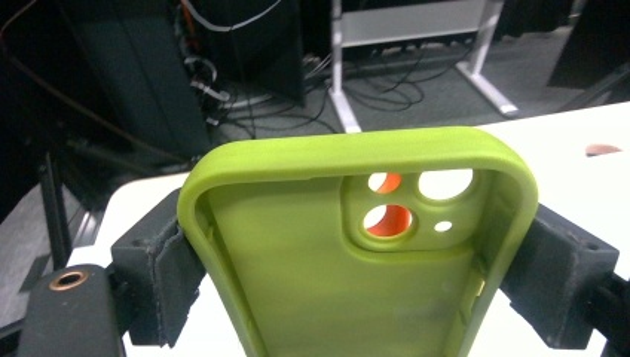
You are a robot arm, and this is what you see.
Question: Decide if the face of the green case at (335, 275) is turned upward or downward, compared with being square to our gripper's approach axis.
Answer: down

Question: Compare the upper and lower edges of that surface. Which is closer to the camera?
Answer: upper

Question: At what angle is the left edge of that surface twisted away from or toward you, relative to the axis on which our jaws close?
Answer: 0 degrees

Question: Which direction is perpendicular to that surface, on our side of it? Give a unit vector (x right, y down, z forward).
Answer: [-0.01, 0.54, -0.84]

